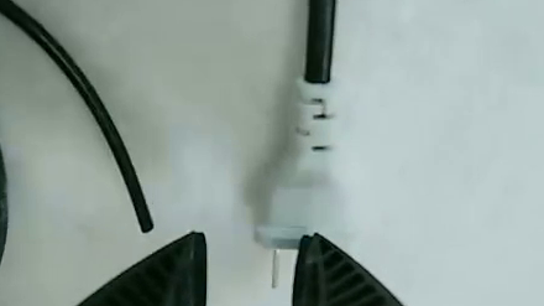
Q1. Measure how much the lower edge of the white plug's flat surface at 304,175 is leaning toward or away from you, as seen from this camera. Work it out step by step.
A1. Normal (right, down, forward): [-0.01, 0.49, -0.87]
Result: Away by 32 degrees

